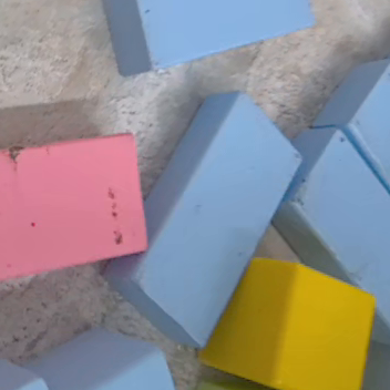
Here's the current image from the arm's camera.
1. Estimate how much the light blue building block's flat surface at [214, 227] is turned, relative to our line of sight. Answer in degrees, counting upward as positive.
-4
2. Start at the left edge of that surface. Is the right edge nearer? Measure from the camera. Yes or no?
No.
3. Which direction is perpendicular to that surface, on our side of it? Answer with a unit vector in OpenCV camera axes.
x=0.62, y=0.02, z=-0.79
